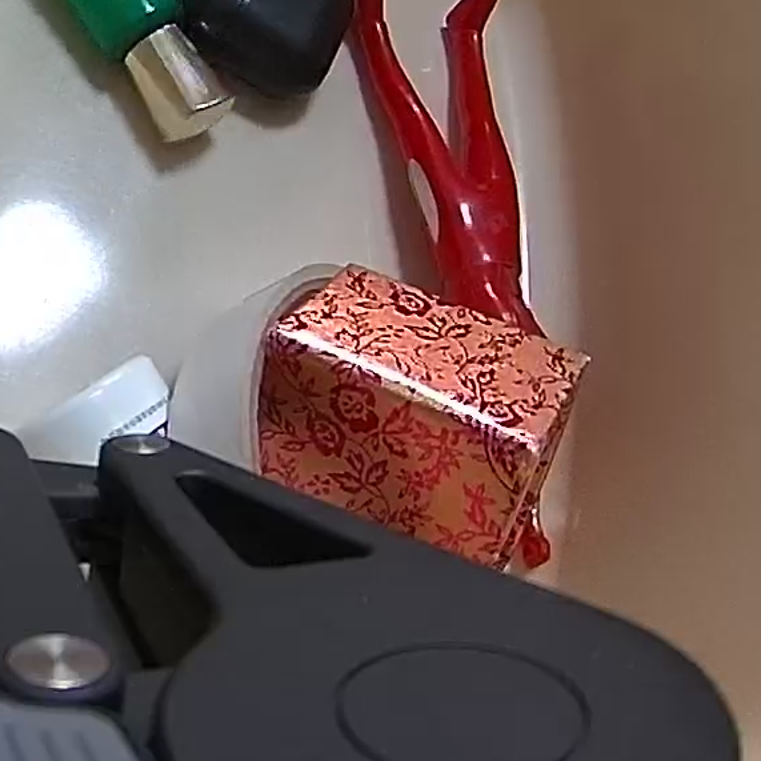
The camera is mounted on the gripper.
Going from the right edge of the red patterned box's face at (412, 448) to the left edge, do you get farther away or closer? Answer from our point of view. farther away
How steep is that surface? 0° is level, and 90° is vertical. 52°
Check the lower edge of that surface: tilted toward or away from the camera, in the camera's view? away
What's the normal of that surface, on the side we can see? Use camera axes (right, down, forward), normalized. (-0.23, 0.33, -0.91)
